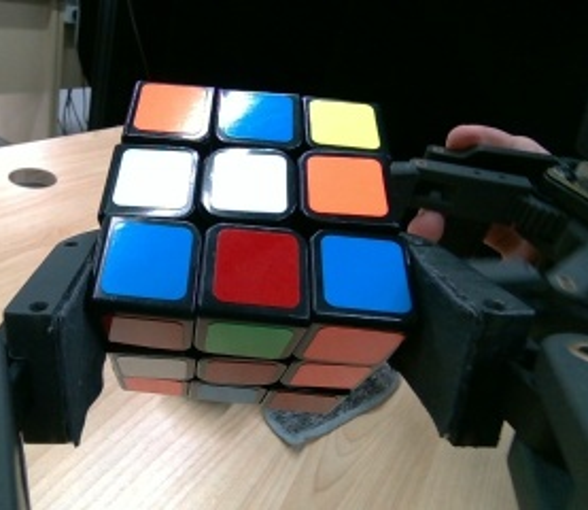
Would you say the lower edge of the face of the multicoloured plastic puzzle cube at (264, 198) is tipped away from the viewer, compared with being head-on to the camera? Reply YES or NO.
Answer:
NO
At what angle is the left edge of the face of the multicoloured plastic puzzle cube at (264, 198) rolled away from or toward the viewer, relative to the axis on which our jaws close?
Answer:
0°
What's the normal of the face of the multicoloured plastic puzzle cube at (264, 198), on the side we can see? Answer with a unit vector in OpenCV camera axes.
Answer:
[0.18, -0.50, -0.85]
